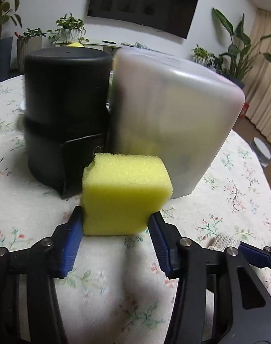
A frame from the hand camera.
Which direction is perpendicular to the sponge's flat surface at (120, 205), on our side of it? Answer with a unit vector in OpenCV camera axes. (0.14, 0.65, -0.75)
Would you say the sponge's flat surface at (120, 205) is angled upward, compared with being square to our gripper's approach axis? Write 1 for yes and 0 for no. 0
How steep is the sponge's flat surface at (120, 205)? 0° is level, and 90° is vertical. 79 deg.
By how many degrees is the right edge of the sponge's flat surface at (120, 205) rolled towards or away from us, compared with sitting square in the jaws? Away by 3 deg.
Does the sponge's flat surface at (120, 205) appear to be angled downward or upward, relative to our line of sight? Down.
